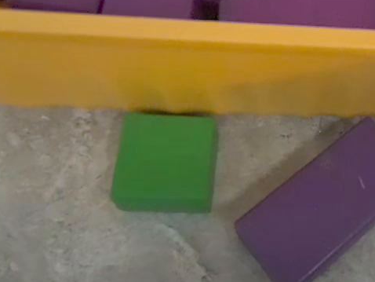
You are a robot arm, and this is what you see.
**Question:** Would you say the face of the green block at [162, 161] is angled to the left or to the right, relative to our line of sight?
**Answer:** Left

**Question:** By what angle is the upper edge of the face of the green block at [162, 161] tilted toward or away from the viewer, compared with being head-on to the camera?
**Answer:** 22° away

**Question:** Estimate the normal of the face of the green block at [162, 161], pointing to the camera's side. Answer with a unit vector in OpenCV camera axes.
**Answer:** x=-0.17, y=-0.39, z=-0.90

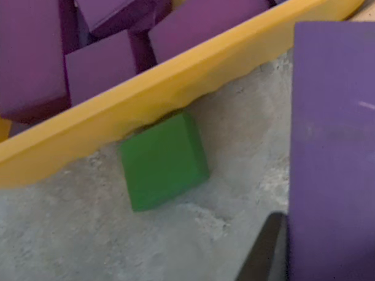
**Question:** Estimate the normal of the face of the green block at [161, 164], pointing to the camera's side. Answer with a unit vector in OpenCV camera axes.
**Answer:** x=-0.38, y=-0.10, z=-0.92

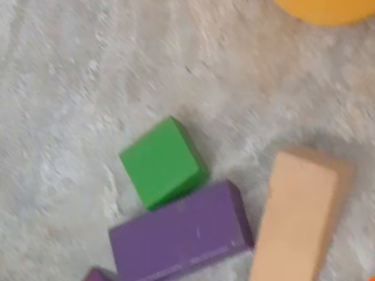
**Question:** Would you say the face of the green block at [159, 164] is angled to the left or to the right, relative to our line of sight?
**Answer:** Left

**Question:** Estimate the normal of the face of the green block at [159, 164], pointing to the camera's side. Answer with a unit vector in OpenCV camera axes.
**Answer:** x=-0.50, y=-0.27, z=-0.82

